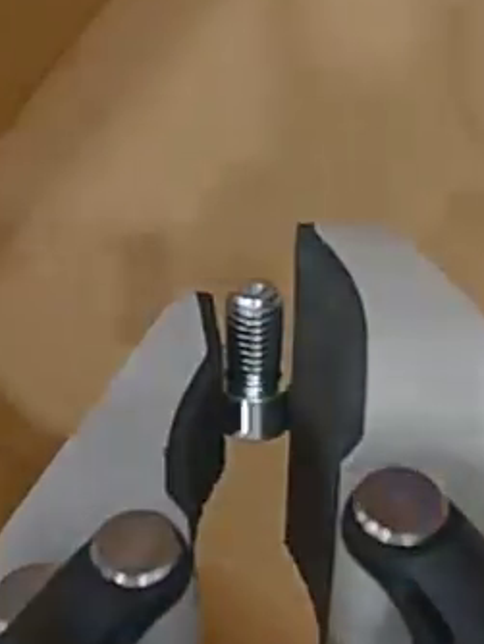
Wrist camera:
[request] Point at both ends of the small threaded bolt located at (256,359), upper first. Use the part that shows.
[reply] (254,280) and (258,440)
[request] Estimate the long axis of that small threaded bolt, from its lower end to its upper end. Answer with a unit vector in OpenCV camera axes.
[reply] (-0.03, -0.99, -0.13)
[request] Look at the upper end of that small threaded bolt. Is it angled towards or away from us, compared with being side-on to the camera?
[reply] towards
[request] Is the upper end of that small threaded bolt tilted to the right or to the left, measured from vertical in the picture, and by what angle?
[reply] 1° left
